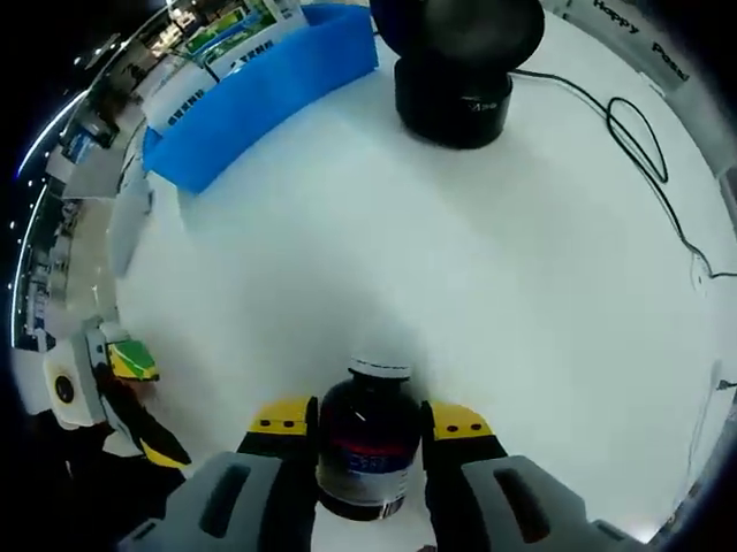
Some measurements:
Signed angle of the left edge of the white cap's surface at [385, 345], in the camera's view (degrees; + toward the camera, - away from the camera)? -7
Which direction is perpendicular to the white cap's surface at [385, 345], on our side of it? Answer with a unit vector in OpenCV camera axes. (-0.18, -0.20, -0.96)
